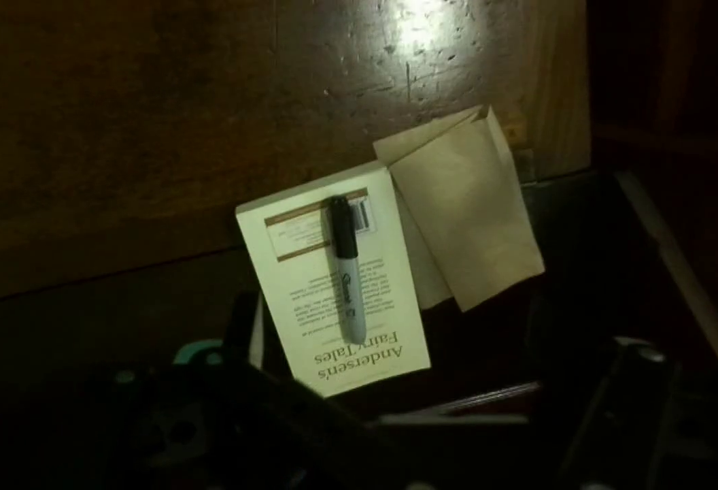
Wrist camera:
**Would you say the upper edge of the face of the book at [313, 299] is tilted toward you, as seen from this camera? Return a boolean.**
True

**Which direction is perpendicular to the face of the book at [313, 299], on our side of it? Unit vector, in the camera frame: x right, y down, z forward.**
[0.18, 0.41, -0.89]

